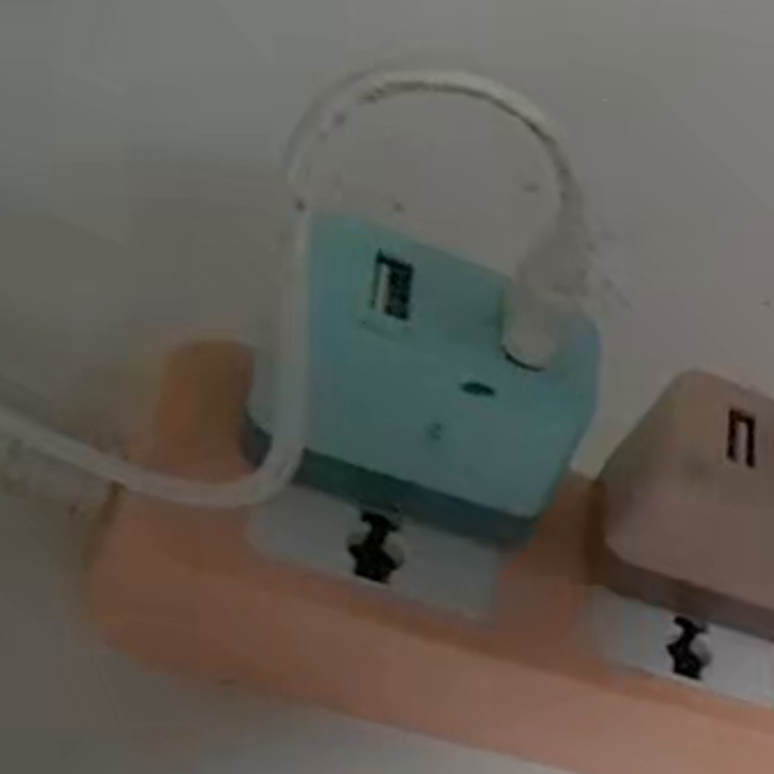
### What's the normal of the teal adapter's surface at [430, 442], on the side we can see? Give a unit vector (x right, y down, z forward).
[-0.09, 0.74, -0.67]

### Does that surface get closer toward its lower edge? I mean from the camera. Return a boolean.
false

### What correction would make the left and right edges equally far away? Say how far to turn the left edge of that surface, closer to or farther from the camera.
turn it 6 degrees closer to the camera

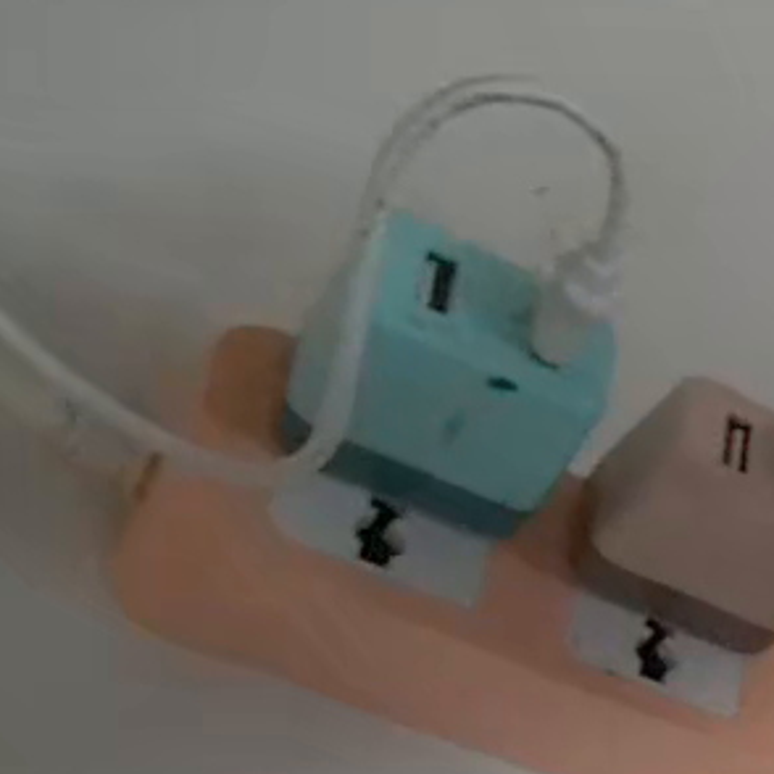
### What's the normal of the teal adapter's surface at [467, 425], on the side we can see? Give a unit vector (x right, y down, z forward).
[-0.11, 0.70, -0.70]

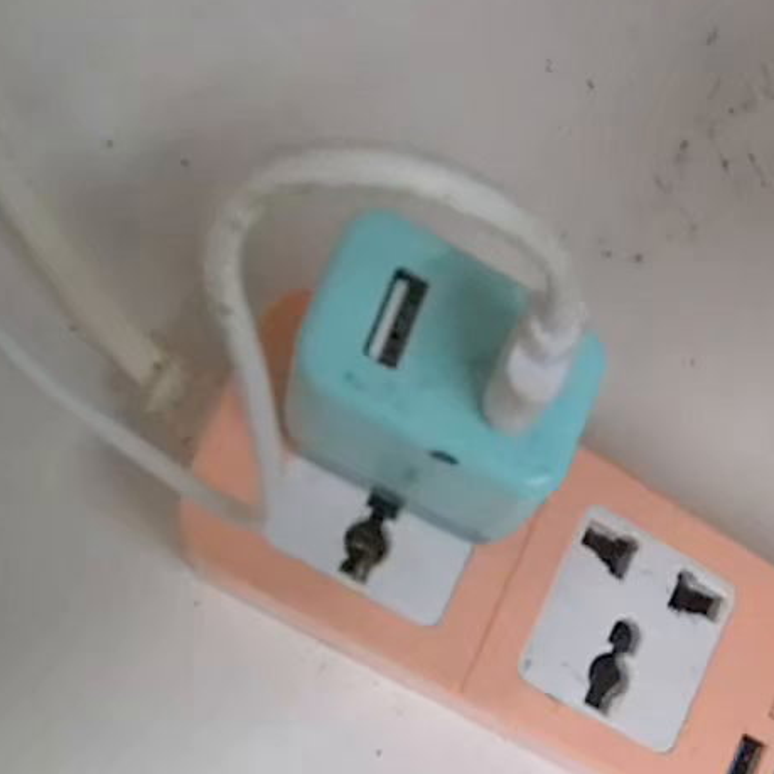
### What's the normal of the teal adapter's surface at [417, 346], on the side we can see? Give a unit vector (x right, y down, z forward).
[0.03, -0.22, -0.97]

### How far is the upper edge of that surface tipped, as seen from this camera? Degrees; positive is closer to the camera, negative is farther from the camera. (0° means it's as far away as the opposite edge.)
-15

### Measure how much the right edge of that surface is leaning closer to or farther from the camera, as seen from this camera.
3 degrees farther from the camera

